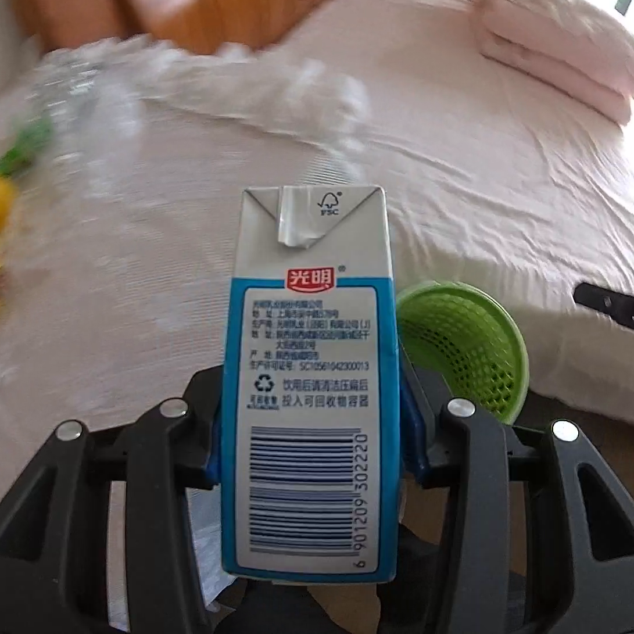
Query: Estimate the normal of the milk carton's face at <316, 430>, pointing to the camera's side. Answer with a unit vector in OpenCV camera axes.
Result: (-0.03, -0.28, -0.96)
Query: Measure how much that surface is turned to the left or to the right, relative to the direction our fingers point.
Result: 4° left.
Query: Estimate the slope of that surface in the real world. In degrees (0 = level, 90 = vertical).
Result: 4°.
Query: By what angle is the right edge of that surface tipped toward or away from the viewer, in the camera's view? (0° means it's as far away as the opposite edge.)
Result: 2° toward.
